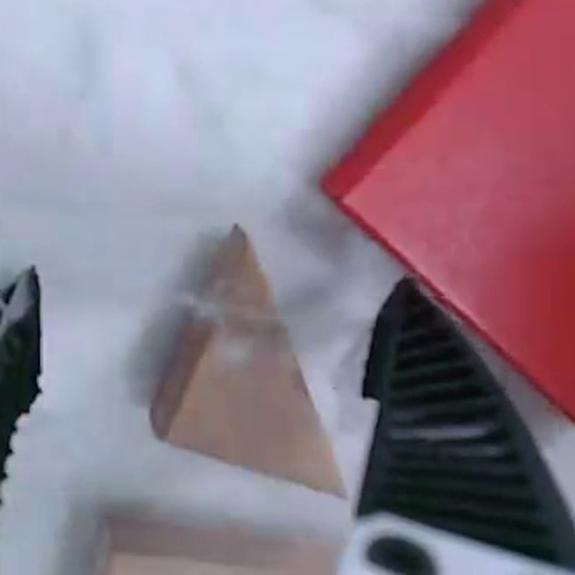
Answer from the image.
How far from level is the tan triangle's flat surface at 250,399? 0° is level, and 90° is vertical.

7°

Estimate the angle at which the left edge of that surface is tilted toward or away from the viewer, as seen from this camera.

24° toward the viewer

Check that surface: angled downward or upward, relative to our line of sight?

Downward

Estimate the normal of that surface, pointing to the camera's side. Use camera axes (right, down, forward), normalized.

[0.42, 0.25, -0.87]

